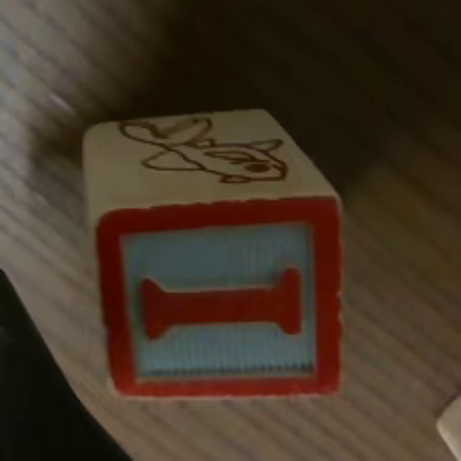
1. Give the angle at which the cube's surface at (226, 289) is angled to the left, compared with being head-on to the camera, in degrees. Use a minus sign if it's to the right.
-14
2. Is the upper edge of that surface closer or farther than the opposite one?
closer
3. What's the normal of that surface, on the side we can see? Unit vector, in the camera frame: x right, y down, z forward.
(0.24, 0.34, -0.91)
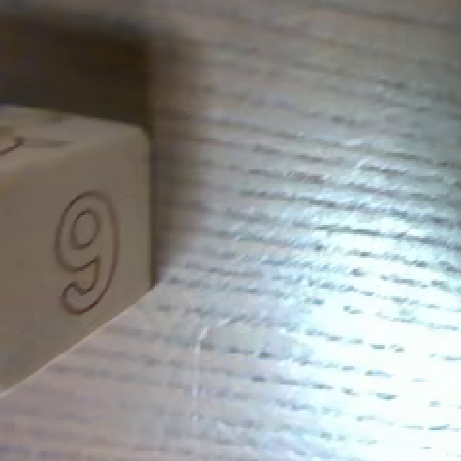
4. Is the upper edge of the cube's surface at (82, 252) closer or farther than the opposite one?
closer
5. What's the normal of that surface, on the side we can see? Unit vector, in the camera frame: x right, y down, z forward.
(0.90, 0.15, -0.41)
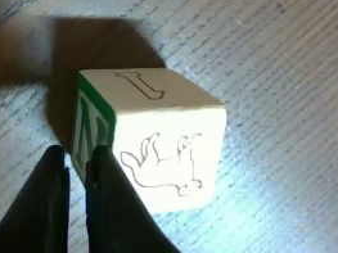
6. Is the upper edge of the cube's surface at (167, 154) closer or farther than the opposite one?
closer
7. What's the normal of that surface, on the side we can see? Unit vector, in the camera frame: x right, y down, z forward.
(0.45, 0.41, -0.79)
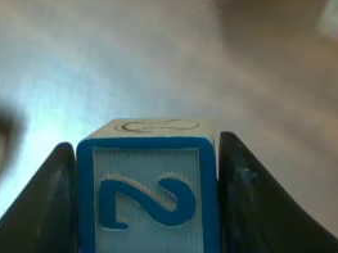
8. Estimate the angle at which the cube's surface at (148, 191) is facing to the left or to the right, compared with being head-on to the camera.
left by 6°
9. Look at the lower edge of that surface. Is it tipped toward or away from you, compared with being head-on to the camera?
away
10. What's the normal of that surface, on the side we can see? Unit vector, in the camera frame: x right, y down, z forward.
(-0.05, 0.16, -0.99)
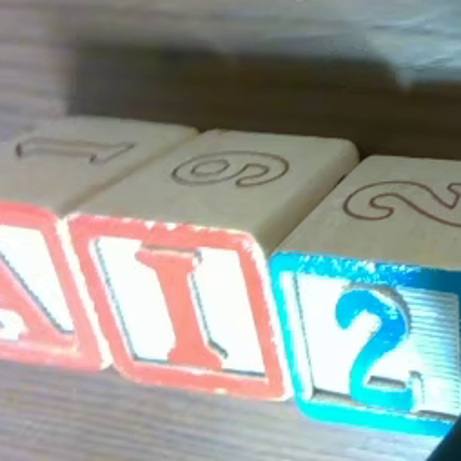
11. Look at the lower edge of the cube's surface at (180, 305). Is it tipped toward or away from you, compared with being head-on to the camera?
away
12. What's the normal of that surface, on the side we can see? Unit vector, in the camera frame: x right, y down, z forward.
(-0.54, 0.45, -0.71)
